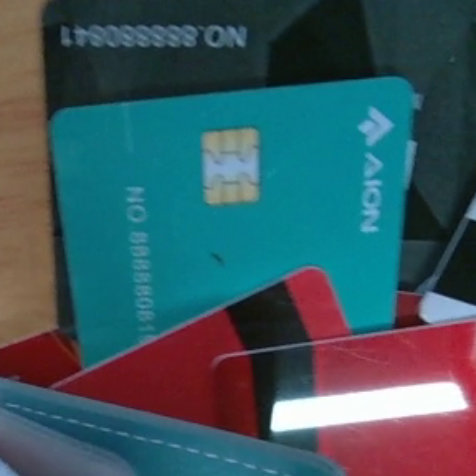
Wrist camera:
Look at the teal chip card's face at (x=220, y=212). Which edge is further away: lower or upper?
lower
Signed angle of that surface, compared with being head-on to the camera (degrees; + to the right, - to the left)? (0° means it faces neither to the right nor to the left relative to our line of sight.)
5
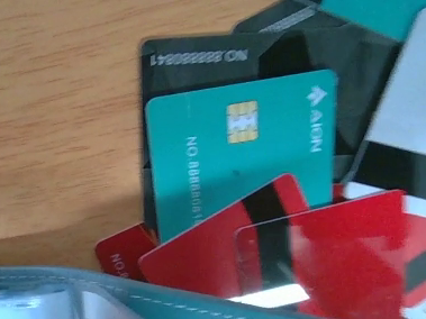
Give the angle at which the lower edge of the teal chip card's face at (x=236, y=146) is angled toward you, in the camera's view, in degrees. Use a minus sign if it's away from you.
-6
